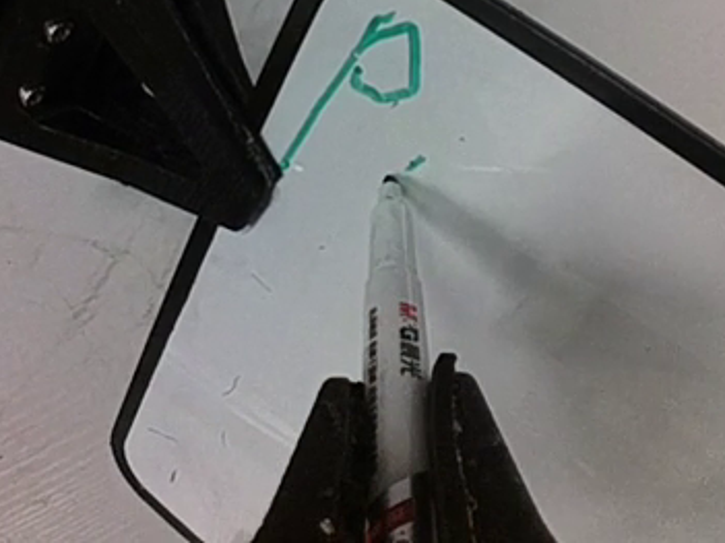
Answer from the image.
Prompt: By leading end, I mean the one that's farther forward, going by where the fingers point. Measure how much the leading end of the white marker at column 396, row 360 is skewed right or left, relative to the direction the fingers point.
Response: 1° left

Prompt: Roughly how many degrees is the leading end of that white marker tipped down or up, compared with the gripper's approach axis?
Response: 9° down

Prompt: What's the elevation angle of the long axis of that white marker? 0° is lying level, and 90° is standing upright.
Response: 31°

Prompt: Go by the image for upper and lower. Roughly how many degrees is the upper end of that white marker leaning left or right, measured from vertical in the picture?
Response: 2° left

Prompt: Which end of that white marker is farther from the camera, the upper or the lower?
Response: Upper

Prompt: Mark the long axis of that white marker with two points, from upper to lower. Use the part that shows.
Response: column 390, row 178 and column 403, row 542

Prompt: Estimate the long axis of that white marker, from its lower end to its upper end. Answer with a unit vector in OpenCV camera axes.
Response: (0.02, -0.58, 0.82)

